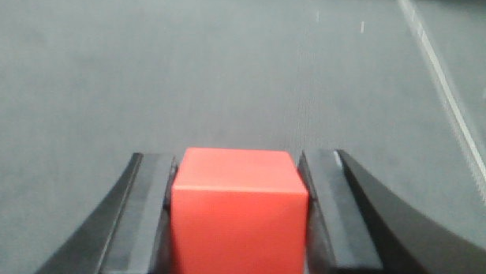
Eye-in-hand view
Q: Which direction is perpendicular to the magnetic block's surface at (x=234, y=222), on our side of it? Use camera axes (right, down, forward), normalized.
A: x=0.05, y=0.27, z=-0.96
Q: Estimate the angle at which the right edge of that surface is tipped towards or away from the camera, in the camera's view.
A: 2 deg away from the camera
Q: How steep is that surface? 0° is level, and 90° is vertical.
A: 64 deg
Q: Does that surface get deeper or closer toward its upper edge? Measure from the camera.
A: closer
